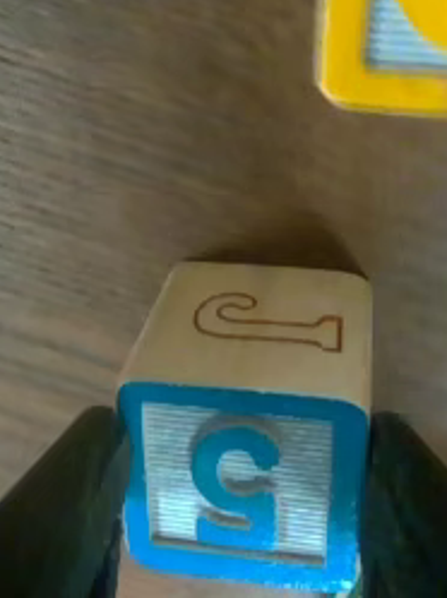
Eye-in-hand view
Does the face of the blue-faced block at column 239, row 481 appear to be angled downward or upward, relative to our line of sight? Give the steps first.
Normal (right, down, forward): (-0.14, 0.41, -0.90)
Result: down
